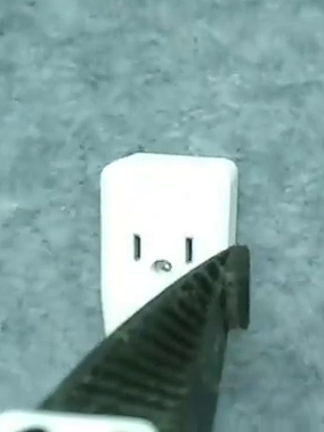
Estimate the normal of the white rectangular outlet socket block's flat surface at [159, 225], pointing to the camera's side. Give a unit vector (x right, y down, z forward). (-0.27, 0.20, -0.94)
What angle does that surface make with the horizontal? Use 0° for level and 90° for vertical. 2°
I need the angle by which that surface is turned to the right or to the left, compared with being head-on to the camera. 16° left
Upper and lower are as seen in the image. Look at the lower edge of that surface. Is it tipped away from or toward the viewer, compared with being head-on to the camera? away
